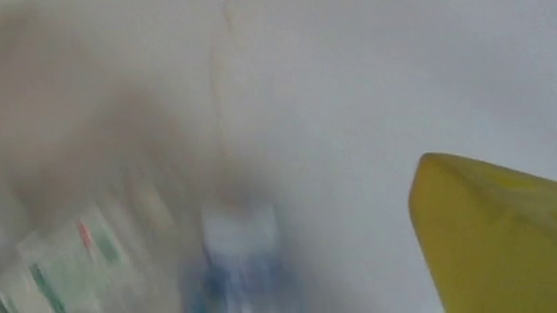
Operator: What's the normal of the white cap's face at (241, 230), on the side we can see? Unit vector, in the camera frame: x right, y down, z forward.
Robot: (-0.09, 0.17, -0.98)
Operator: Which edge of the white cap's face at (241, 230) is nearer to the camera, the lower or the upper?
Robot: upper
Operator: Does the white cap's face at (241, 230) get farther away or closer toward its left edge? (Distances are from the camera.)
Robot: farther away
